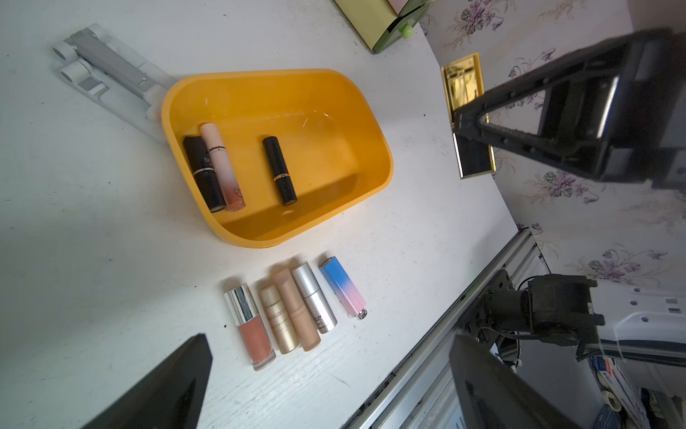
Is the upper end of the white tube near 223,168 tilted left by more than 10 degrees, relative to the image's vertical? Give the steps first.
Ends: upper 206,123; lower 239,209
Result: yes

